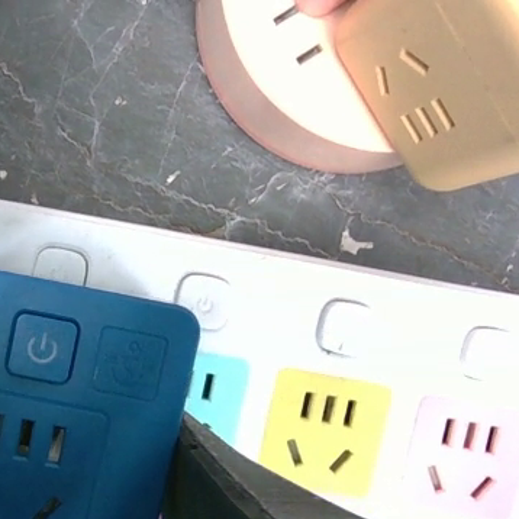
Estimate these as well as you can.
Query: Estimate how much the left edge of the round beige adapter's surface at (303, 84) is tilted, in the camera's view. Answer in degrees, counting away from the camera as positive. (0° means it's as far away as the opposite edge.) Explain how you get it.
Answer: Normal (right, down, forward): [0.28, -0.02, -0.96]
Result: -19
